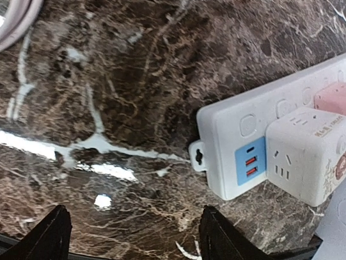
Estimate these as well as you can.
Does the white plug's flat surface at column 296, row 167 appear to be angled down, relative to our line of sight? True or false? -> True
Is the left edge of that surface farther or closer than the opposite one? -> Farther
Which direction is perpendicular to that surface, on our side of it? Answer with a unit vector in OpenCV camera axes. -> [-0.92, 0.30, -0.27]
